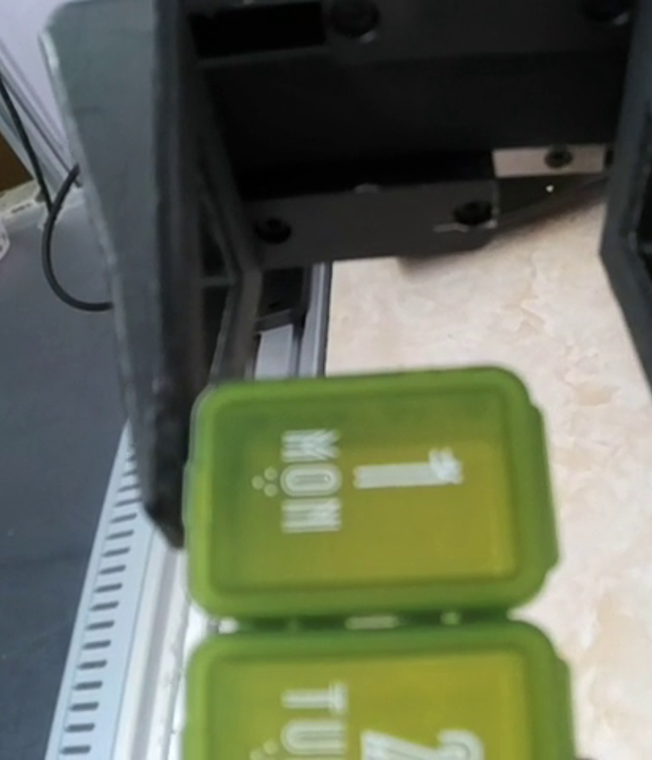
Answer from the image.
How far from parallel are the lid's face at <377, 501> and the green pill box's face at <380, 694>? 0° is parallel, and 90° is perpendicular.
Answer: 4°
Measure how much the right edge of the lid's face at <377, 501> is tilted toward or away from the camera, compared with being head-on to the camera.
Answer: 3° toward the camera
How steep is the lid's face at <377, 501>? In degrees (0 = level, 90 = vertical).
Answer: 24°
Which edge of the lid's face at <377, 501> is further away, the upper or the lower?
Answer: the upper edge
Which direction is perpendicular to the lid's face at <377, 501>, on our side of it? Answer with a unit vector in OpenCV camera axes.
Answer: [-0.10, -0.45, -0.89]
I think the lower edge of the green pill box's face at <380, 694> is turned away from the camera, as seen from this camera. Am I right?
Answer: no
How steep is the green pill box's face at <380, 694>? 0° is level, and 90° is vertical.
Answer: 21°
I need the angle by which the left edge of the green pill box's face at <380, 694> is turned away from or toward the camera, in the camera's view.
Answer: 3° away from the camera
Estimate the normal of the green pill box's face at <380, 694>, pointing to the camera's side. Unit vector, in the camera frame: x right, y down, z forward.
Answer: [-0.11, -0.51, -0.85]
